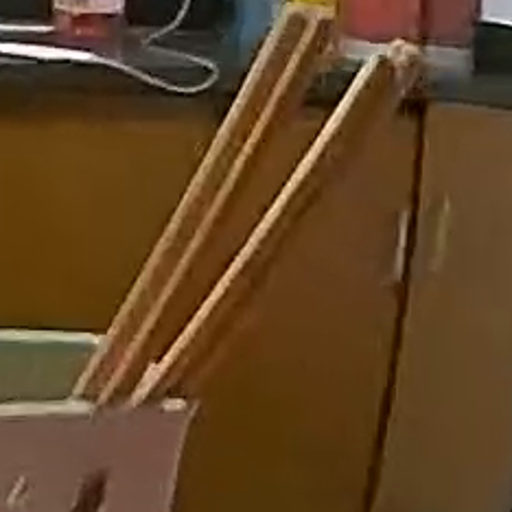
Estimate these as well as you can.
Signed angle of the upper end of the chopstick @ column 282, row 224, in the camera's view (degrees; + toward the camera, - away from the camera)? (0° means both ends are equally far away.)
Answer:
11
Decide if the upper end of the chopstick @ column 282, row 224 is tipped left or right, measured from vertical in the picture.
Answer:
Right.
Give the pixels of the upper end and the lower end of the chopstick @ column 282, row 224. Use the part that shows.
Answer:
column 402, row 38 and column 153, row 405
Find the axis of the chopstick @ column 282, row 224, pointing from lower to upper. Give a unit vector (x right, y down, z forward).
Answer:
x=0.58, y=-0.78, z=-0.22
